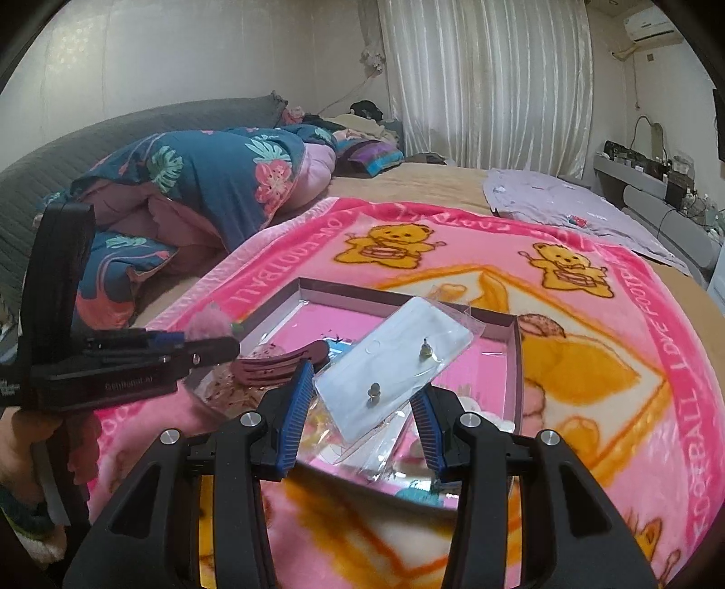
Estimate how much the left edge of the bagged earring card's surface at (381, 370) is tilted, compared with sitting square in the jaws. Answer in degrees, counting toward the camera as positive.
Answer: -22
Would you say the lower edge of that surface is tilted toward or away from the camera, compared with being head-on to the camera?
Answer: Toward
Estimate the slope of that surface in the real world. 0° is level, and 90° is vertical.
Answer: 22°
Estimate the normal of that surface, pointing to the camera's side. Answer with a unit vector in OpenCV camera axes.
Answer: x=-0.36, y=-0.64, z=-0.68
